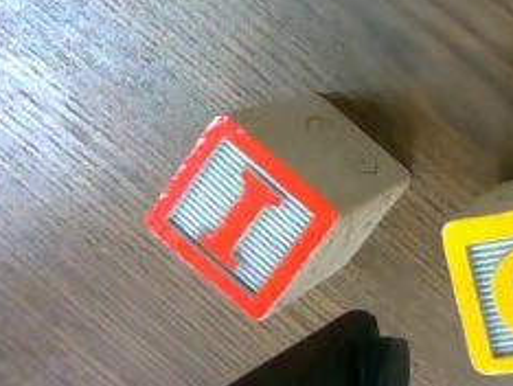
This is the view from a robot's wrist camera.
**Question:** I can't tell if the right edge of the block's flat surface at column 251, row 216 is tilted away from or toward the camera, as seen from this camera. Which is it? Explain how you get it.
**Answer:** Normal (right, down, forward): x=-0.56, y=0.23, z=-0.80
Result: Toward the camera.

